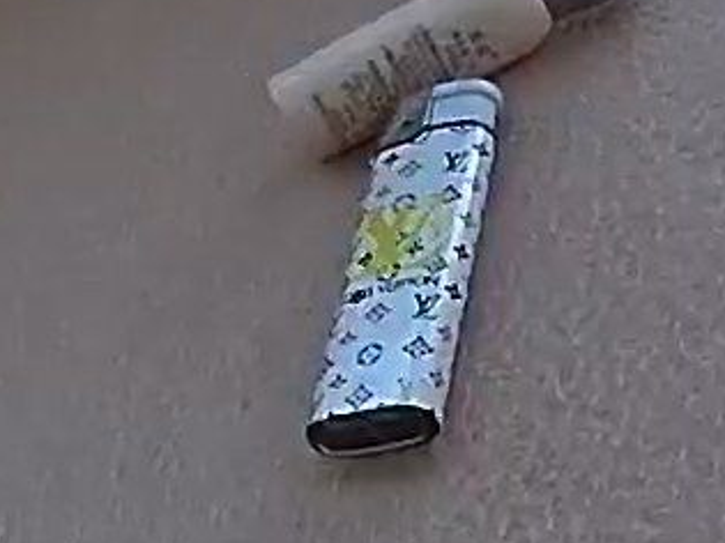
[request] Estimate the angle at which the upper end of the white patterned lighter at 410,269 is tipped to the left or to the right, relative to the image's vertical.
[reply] 13° right
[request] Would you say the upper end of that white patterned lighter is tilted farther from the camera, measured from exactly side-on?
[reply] Yes
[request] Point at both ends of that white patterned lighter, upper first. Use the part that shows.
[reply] 459,72 and 365,467
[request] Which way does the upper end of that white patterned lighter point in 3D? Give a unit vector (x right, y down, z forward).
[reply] x=0.18, y=-0.74, z=0.65
